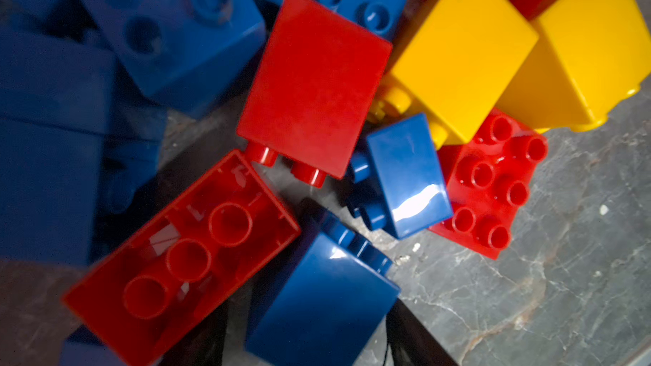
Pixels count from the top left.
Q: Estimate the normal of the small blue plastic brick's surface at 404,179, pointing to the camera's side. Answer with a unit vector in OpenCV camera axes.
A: [0.19, 0.12, -0.97]
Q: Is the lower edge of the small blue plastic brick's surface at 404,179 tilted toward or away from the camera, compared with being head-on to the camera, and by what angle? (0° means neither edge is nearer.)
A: Away from the camera by 7 deg.
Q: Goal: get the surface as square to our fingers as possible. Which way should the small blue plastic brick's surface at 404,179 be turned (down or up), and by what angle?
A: Turn it down by 22 deg.
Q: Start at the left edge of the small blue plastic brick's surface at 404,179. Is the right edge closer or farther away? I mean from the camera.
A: Farther away.
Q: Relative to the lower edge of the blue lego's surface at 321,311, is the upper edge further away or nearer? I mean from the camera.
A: Nearer.
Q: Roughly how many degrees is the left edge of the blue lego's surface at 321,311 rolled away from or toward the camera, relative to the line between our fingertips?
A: Toward the camera by 7 deg.
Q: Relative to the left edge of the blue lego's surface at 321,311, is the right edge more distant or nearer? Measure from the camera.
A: More distant.
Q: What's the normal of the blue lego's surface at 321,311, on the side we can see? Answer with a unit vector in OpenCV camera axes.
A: [0.20, 0.12, -0.97]
